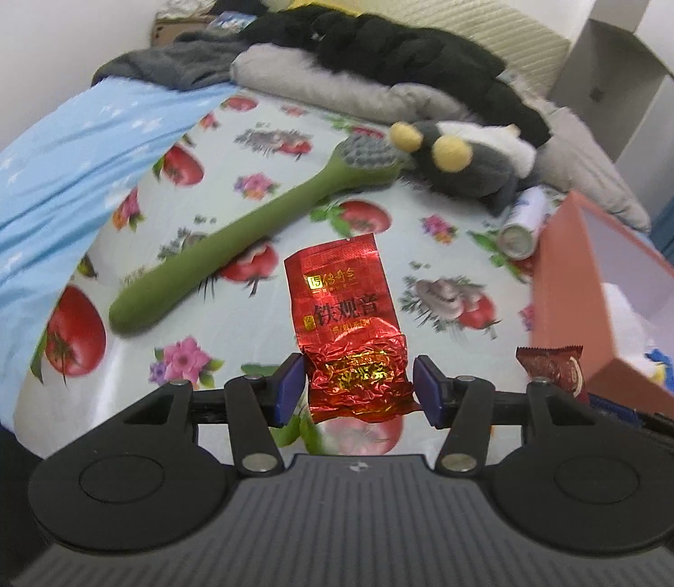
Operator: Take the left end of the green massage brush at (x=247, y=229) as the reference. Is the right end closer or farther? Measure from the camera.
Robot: farther
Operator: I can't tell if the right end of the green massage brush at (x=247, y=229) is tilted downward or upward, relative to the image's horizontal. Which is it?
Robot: upward
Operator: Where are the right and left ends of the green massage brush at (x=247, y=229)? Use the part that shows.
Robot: (x=395, y=143) and (x=112, y=329)
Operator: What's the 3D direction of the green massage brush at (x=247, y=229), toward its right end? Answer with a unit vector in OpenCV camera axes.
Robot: [0.55, -0.57, 0.61]
